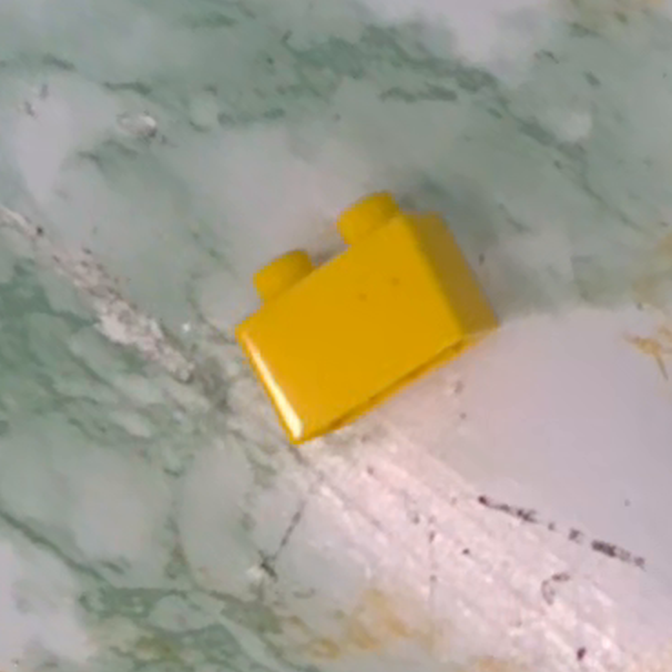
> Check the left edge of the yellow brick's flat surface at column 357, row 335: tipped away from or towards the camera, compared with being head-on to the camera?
Away
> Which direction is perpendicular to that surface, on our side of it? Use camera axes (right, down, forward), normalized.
x=-0.41, y=0.08, z=-0.91
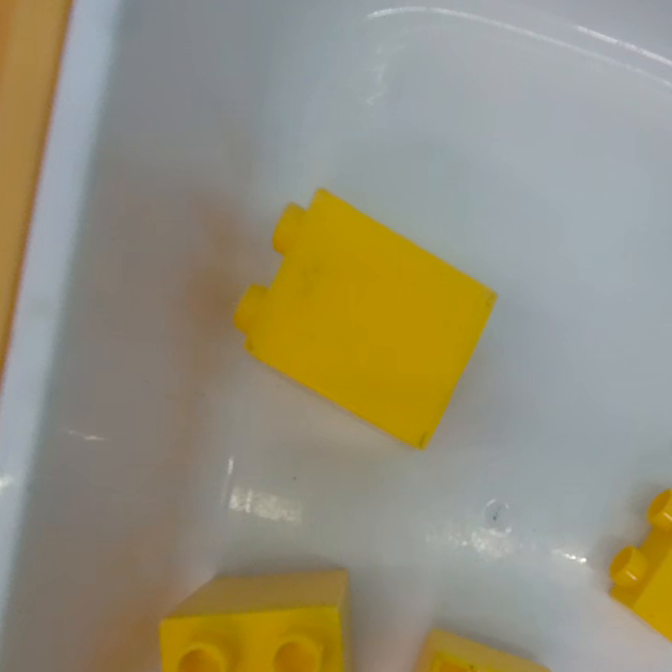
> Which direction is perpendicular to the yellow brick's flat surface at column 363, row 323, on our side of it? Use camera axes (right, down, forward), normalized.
x=-0.04, y=-0.16, z=-0.99
